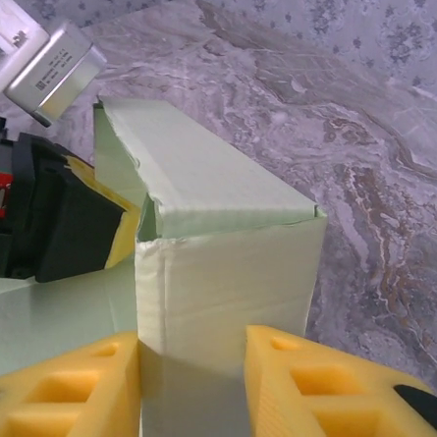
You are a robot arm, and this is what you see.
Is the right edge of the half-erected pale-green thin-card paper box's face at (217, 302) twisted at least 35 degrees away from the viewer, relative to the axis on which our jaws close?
no
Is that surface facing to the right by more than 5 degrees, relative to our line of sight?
yes
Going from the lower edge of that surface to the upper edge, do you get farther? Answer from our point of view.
no
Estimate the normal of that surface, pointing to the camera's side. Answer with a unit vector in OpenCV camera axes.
[0.40, 0.33, -0.86]
